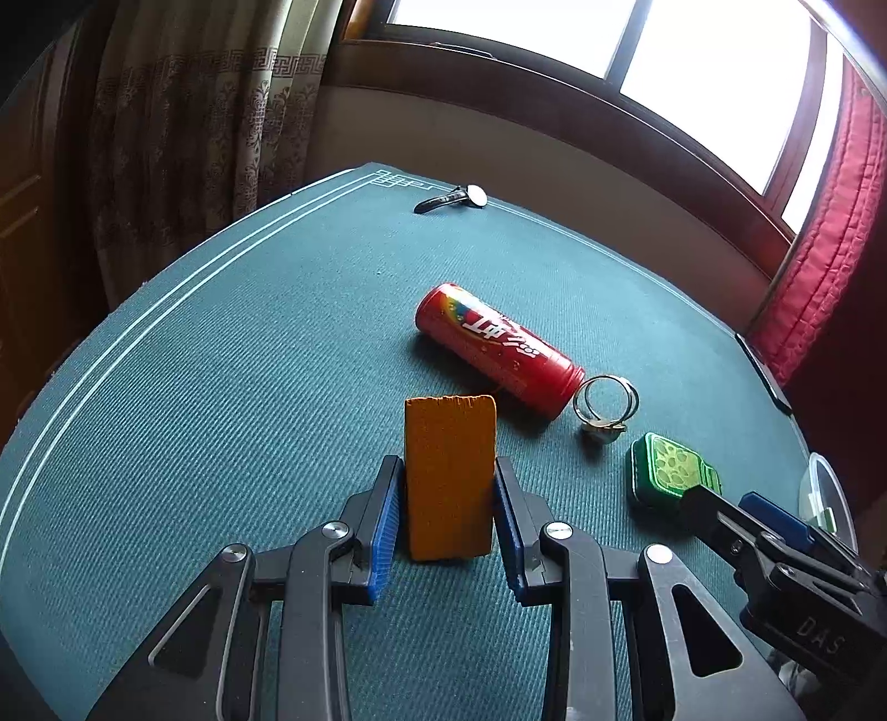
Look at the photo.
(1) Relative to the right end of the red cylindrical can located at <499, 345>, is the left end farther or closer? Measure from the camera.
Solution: farther
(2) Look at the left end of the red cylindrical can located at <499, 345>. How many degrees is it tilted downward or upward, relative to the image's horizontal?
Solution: 34 deg upward
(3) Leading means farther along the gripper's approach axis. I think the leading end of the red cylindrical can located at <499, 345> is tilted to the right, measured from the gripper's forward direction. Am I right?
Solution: no
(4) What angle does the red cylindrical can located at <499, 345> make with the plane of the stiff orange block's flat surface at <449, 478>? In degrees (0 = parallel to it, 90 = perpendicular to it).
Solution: 20 deg
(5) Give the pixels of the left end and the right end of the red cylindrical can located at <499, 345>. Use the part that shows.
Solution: <424, 297> and <572, 396>
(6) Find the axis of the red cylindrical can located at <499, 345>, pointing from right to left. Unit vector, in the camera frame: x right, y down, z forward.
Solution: x=-0.79, y=-0.55, z=0.28
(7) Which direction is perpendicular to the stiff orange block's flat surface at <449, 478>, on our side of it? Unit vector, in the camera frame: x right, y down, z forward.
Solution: x=0.10, y=-0.01, z=-1.00
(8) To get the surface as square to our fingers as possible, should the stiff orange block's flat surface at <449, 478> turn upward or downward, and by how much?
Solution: turn it 13 deg downward
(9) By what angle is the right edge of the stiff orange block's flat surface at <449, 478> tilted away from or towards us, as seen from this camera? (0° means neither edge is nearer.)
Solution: 7 deg away from us
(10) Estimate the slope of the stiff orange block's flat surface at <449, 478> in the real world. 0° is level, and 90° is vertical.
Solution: 45 deg
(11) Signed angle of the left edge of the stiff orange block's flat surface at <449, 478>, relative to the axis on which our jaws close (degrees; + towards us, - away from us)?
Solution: 5
